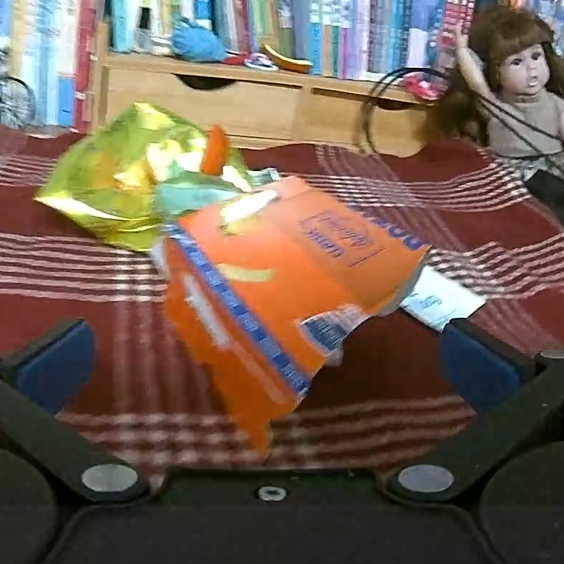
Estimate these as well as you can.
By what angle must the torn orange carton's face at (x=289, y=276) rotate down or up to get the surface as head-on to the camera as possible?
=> Turn it down by 47 degrees
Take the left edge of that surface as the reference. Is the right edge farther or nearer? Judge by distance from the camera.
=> Nearer
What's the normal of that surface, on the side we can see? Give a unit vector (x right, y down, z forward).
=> [-0.12, -0.72, -0.68]
